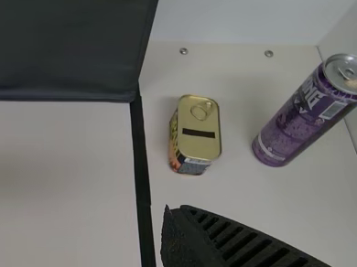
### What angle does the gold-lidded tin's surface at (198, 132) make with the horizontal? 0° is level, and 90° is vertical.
1 degree.

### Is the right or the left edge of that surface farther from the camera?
Right.

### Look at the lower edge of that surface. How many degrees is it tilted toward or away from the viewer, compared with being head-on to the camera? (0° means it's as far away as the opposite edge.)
Toward by 36 degrees.

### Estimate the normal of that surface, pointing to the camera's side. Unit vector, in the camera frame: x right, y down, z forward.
(0.28, -0.56, -0.78)

